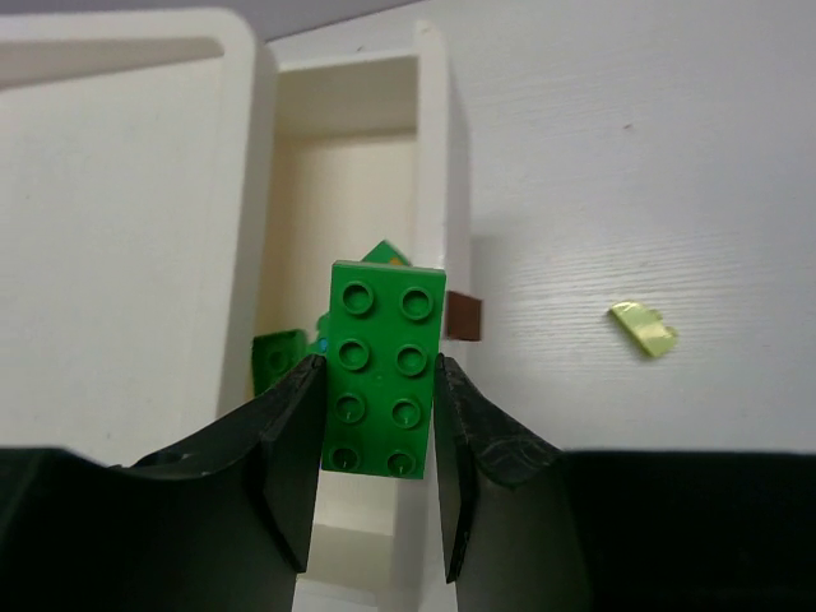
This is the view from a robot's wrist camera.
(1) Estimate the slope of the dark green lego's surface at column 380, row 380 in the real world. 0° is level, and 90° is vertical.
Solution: 23°
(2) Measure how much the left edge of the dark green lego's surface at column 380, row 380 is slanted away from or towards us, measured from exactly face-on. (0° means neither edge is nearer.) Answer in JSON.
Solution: {"direction": "away", "degrees": 4}
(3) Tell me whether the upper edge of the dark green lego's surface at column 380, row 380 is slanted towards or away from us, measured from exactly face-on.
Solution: Towards
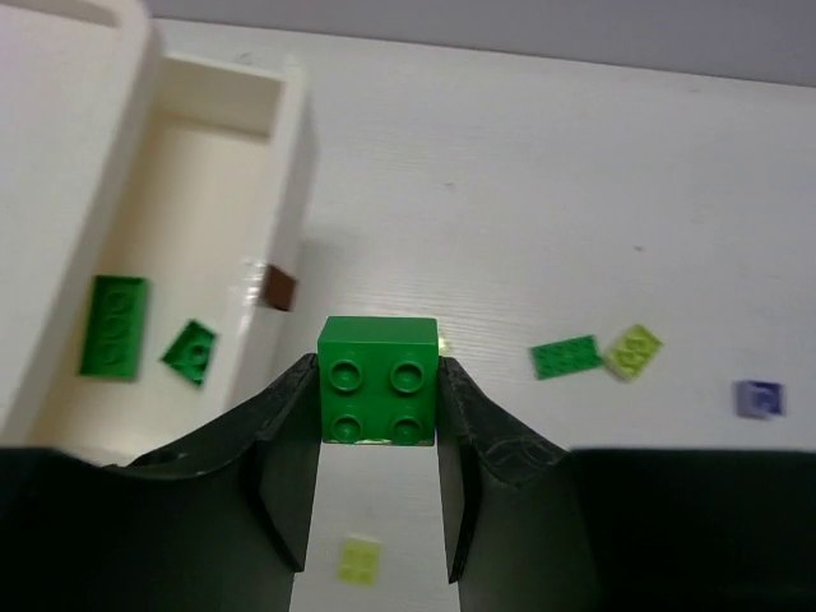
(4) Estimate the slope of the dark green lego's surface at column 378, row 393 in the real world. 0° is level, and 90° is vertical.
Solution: 31°
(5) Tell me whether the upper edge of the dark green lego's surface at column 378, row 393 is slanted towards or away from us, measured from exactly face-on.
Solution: Towards
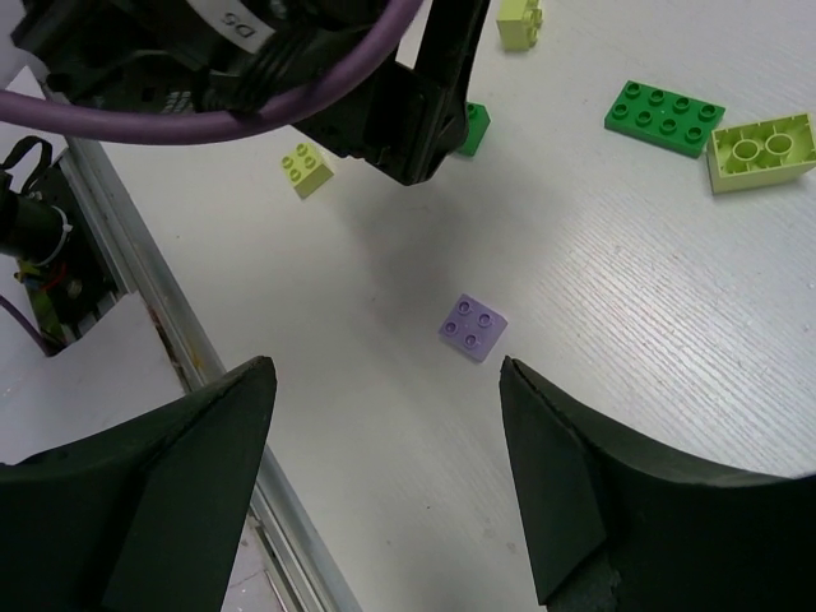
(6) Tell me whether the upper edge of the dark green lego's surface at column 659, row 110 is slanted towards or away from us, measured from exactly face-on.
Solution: Away
